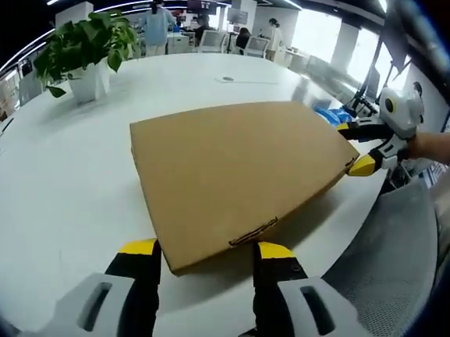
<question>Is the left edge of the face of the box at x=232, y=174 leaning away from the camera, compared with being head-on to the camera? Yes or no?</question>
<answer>no</answer>
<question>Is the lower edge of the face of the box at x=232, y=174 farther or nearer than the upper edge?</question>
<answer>nearer</answer>
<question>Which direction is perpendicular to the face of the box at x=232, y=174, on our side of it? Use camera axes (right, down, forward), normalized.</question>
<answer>[0.19, -0.62, -0.76]</answer>
